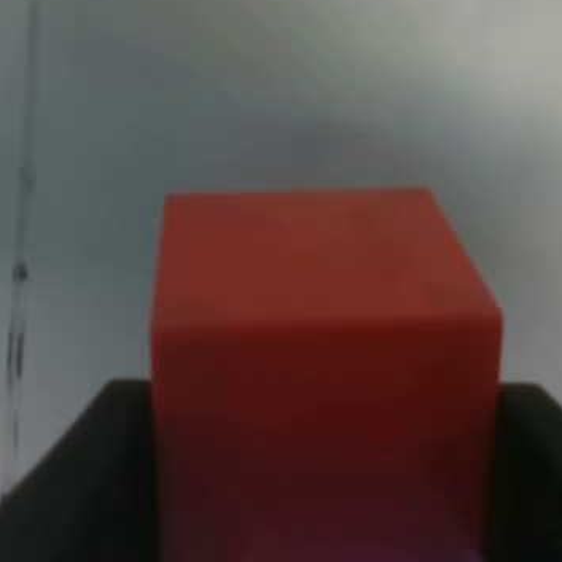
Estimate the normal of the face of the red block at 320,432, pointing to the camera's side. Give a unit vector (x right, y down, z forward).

x=0.08, y=0.36, z=-0.93

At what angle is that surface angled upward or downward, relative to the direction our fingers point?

7° upward.

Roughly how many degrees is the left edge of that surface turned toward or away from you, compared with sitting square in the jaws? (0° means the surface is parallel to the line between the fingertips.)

6° toward me.

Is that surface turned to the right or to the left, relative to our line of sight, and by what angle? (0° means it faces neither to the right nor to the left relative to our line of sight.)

8° to the right.

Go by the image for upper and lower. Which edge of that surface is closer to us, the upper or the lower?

The upper edge.

